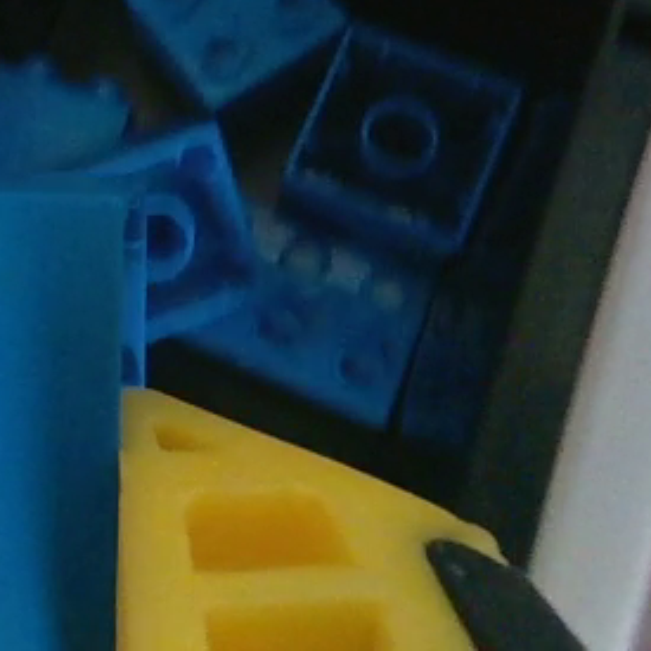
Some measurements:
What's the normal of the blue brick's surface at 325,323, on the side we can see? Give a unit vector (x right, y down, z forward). [0.08, -0.05, -1.00]
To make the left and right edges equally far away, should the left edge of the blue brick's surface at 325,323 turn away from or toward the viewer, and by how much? turn it away from the viewer by 4°
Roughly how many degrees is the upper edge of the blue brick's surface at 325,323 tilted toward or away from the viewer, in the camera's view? away from the viewer by 3°
